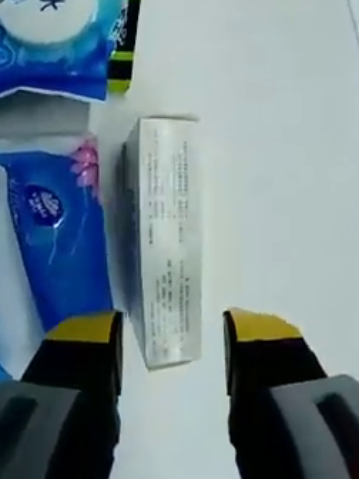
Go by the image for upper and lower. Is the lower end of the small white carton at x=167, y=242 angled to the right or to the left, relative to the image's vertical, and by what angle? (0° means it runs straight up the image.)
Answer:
right by 2 deg
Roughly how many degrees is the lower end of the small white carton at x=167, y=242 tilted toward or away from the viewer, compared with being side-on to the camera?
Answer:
away by 13 deg
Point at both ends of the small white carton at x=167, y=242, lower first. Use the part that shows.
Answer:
x=172, y=366 and x=163, y=117
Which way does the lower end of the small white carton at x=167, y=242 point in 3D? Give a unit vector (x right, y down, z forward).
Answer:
[0.03, 0.98, 0.18]
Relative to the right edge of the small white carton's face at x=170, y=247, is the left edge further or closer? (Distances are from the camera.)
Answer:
closer
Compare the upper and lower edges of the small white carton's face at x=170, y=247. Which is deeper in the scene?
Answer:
lower
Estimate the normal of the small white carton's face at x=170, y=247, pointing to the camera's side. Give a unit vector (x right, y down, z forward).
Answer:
[0.35, 0.15, -0.92]
